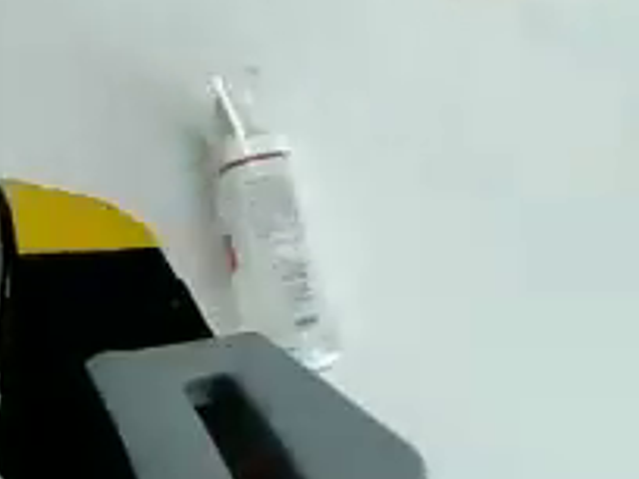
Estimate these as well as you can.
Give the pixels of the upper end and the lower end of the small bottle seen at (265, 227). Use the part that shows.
(218, 78) and (299, 378)
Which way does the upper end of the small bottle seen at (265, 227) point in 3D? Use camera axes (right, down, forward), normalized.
x=-0.34, y=-0.89, z=0.29
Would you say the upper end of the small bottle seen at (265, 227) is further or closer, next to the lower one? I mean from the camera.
further
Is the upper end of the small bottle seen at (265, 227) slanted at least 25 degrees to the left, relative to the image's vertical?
no
